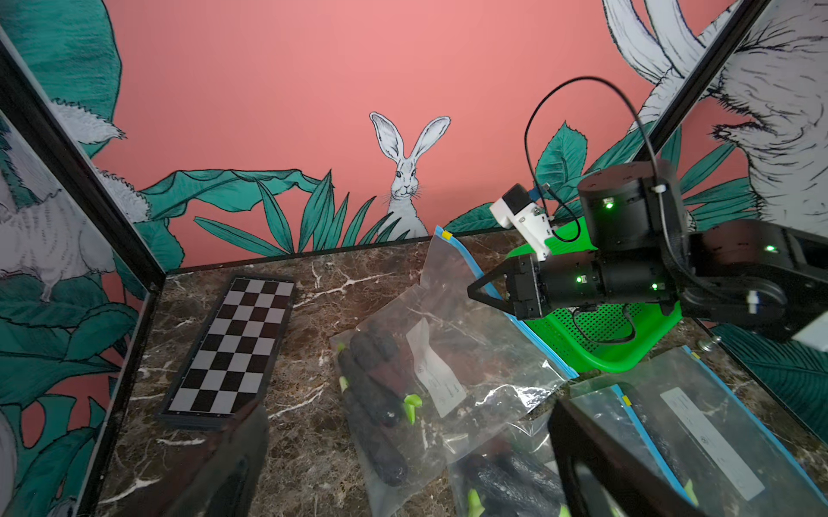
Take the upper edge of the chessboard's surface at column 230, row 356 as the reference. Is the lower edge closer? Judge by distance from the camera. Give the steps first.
Normal (right, down, forward): x=0.14, y=-0.67, z=-0.73
Result: Yes
